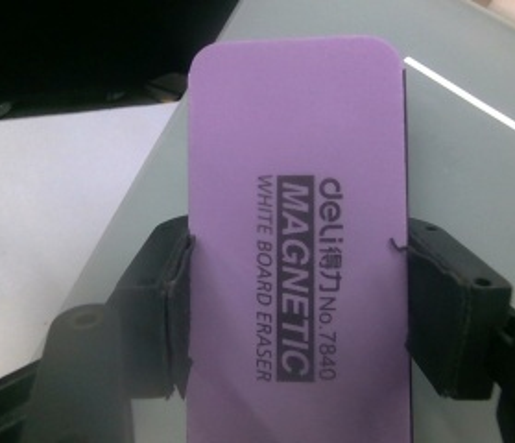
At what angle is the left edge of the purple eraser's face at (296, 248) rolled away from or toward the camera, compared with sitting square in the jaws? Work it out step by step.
Normal (right, down, forward): [-0.10, -0.02, -0.99]
Line between the fingertips: [1.00, 0.01, 0.01]
Result: away by 6°
